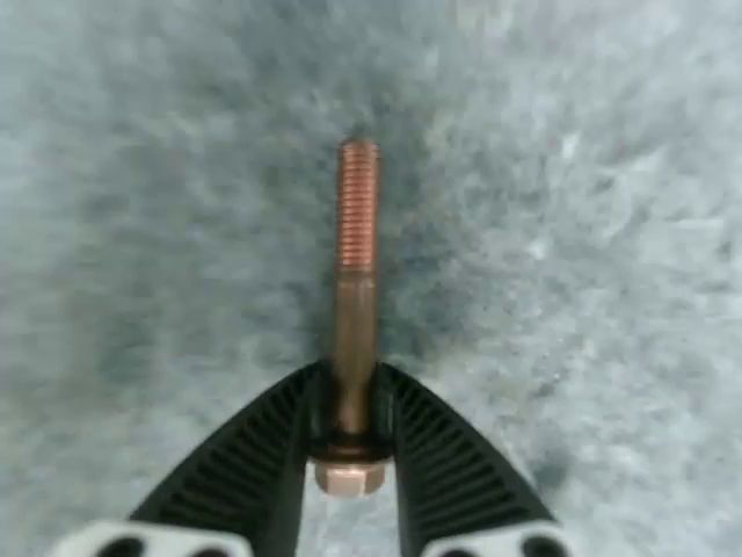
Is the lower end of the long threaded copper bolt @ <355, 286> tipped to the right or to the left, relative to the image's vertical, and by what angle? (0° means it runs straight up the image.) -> to the left by 2 degrees
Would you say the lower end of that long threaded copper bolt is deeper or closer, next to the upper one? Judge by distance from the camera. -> closer
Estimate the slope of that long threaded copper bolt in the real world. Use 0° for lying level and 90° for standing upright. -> 11 degrees
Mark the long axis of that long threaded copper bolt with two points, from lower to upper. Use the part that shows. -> <350, 433> and <360, 140>
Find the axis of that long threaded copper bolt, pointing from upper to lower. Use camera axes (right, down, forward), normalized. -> x=-0.03, y=0.98, z=-0.21
